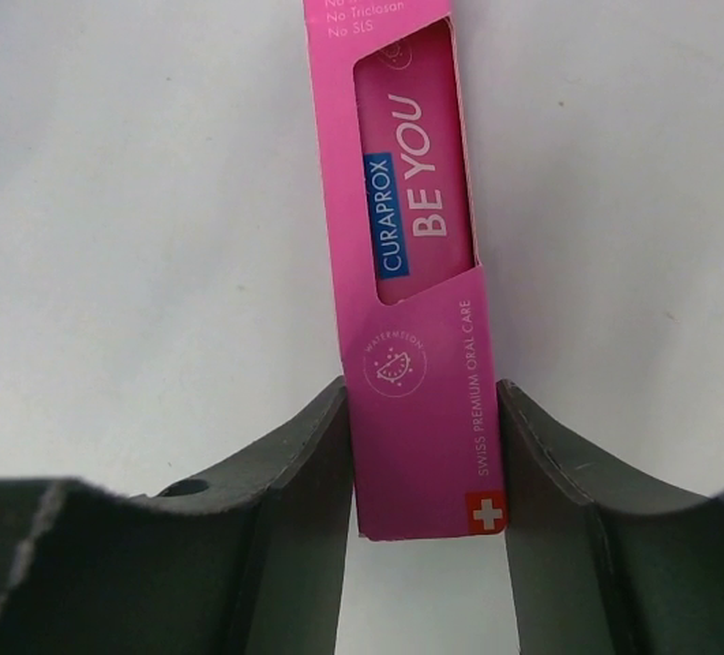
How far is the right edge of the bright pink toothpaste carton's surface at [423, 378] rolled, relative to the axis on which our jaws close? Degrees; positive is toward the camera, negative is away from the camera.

2

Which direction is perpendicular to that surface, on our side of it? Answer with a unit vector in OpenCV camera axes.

x=-0.17, y=-0.09, z=-0.98

